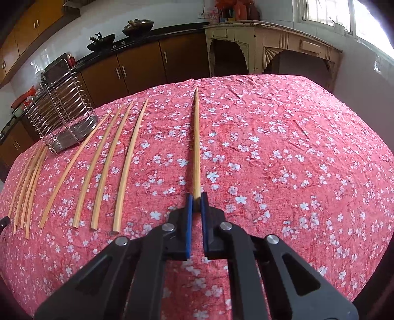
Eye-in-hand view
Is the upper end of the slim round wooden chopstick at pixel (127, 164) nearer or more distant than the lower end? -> more distant
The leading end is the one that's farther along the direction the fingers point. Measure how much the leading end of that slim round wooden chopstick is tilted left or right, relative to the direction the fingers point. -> 7° left
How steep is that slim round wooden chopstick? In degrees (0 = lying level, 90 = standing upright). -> 1°
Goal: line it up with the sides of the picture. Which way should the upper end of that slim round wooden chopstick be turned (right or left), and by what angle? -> turn it 13° left
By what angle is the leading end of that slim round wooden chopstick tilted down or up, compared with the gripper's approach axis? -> 34° up
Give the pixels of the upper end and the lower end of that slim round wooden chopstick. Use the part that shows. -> (147, 98) and (116, 231)
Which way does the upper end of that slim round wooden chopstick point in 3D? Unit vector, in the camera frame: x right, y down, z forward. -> x=-0.11, y=-0.75, z=0.65
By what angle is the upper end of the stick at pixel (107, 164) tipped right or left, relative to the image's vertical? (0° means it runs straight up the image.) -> 17° right
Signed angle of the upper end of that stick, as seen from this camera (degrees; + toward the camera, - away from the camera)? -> -45
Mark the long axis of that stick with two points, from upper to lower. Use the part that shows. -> (132, 102) and (93, 229)
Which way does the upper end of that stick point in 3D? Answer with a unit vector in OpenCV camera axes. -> x=-0.12, y=-0.75, z=0.65
